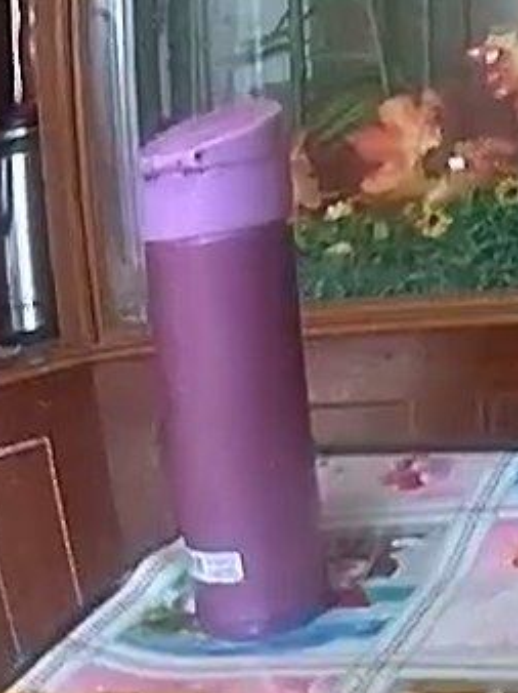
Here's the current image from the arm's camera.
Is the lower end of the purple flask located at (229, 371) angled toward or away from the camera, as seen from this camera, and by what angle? 11 deg away
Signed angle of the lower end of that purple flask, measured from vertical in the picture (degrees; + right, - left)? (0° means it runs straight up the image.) 6
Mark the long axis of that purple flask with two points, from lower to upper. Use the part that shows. (264, 637) and (211, 105)
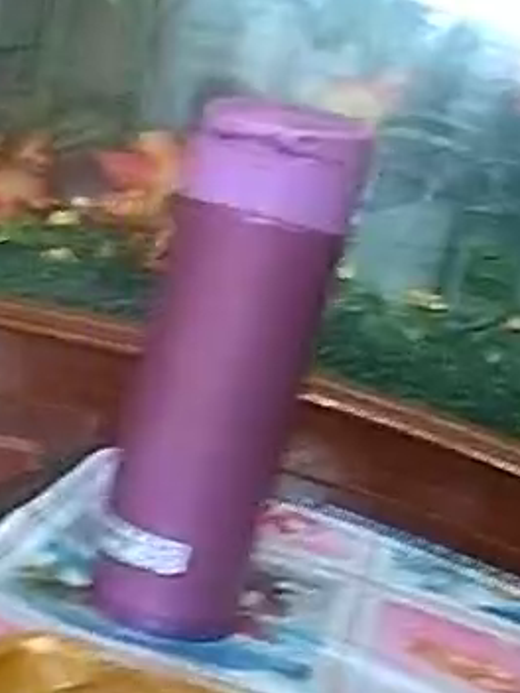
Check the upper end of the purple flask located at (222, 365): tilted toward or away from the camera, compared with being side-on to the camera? Toward
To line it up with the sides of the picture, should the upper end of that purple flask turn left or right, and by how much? Turn it 16 deg left
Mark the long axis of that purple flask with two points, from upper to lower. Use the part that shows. (296, 106) and (149, 631)
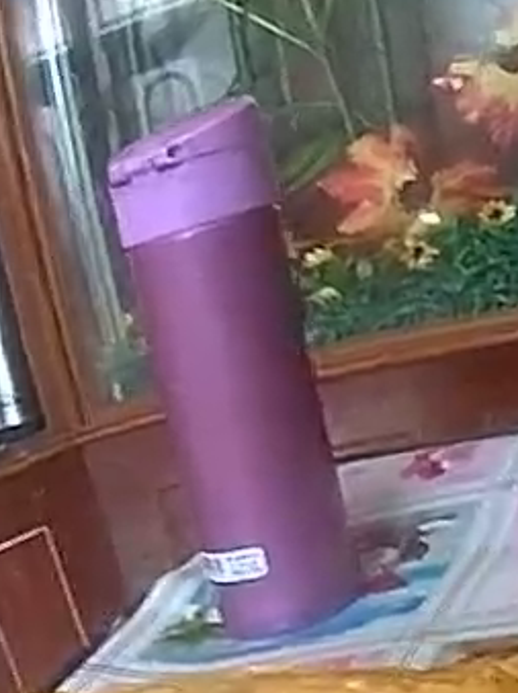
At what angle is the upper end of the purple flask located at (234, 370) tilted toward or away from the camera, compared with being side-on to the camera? 6 deg toward
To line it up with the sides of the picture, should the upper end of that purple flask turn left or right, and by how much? Turn it 13 deg right
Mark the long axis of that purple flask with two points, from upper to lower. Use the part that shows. (182, 114) and (299, 629)
